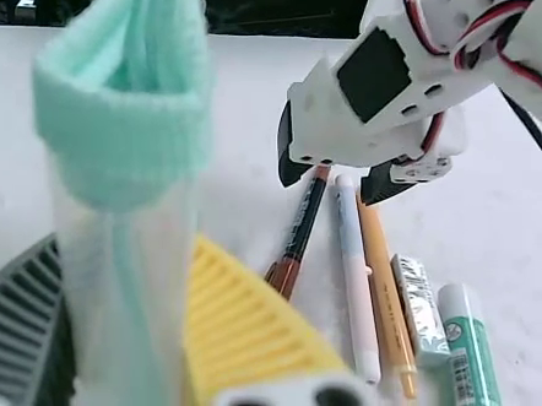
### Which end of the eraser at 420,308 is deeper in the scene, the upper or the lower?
Upper.

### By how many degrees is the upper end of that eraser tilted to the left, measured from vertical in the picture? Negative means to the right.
16

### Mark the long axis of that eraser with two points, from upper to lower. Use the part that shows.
404,254 and 436,366

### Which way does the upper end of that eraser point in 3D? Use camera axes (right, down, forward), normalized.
(-0.02, -0.70, 0.72)

